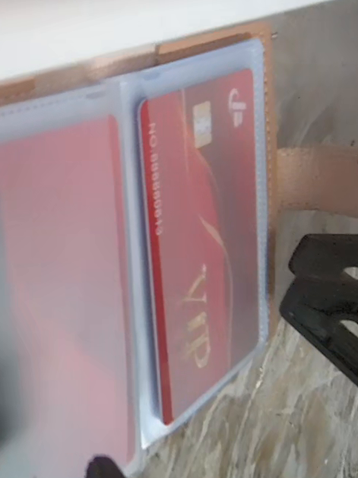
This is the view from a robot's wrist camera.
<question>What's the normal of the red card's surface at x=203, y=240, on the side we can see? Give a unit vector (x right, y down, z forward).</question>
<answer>[0.85, 0.15, -0.51]</answer>
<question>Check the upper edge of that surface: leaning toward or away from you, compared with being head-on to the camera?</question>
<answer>toward</answer>
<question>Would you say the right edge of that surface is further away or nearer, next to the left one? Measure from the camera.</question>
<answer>further away</answer>
